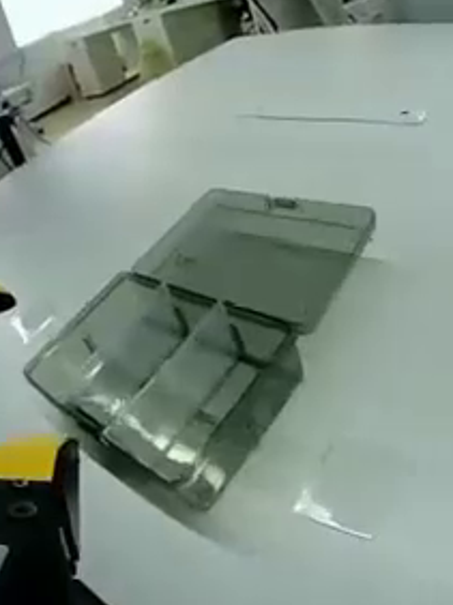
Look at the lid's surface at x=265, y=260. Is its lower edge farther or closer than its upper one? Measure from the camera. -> Closer
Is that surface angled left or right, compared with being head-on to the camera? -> Left
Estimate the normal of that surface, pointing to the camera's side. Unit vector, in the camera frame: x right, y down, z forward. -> x=-0.31, y=-0.72, z=-0.62
